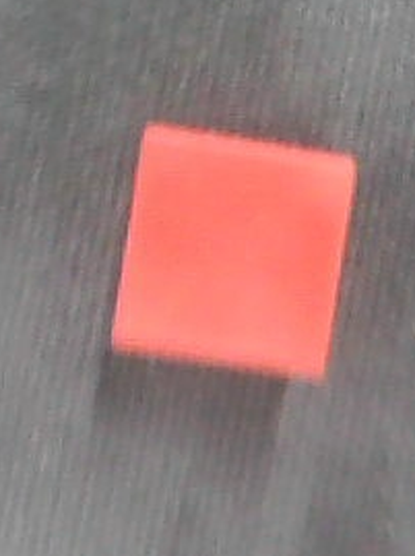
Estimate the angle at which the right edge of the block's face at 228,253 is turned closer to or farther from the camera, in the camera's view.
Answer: closer by 3 deg
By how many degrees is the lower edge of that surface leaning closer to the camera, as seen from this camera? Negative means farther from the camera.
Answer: -6
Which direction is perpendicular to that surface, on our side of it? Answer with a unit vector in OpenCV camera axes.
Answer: [-0.07, 0.13, -0.99]
